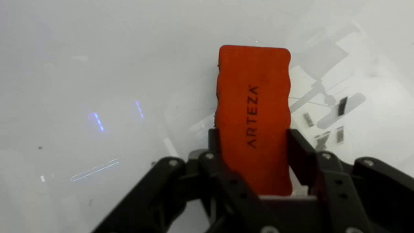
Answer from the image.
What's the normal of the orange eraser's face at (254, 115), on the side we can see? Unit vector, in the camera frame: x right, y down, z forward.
(0.03, -0.20, -0.98)
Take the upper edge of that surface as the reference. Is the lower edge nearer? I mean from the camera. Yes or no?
yes
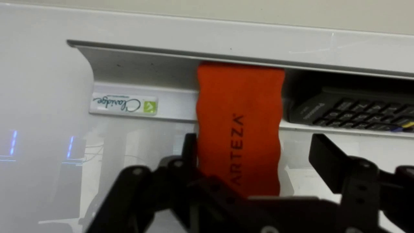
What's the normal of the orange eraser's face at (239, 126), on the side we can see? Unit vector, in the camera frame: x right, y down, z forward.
(0.04, 0.01, -1.00)
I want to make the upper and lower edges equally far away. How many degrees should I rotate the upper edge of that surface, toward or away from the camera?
turn it away from the camera by 3 degrees
